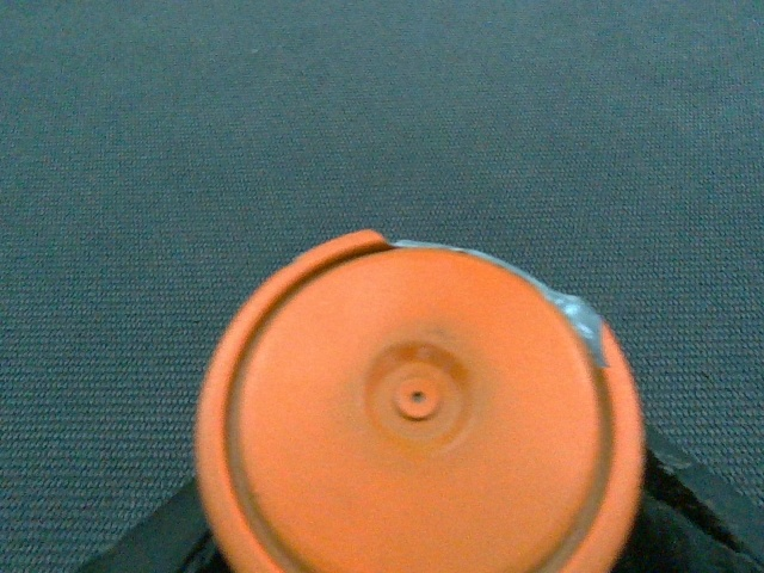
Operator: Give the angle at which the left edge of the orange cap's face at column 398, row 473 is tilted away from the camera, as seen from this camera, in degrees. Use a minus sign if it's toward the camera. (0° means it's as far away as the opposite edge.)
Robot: -2
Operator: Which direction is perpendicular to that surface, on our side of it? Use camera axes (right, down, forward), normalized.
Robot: [0.00, -0.30, -0.95]
